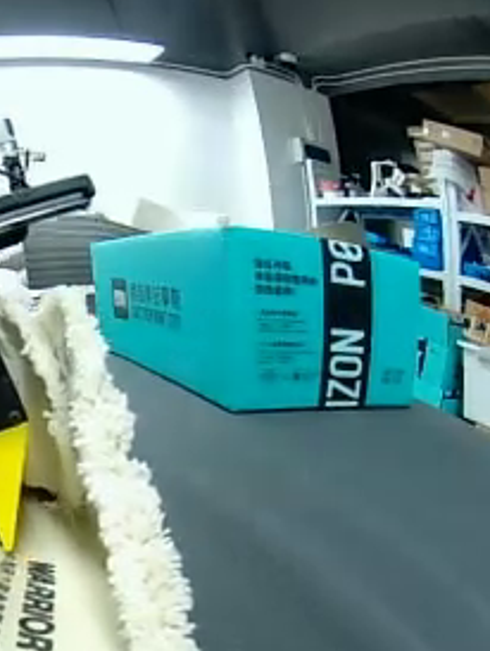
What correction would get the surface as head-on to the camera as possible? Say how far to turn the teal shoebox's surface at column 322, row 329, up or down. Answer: turn it up by 10°
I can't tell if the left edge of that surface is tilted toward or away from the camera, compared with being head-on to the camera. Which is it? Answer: toward the camera
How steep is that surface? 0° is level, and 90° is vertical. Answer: 90°
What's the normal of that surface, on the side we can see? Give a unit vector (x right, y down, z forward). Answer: [0.53, 0.11, -0.84]
